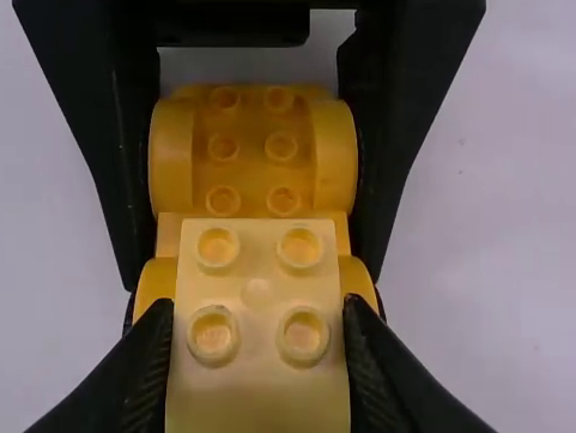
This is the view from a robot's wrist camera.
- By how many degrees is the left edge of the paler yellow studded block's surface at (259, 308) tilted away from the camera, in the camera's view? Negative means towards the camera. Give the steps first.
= Normal (right, down, forward): x=0.07, y=-0.39, z=-0.92
Result: -1
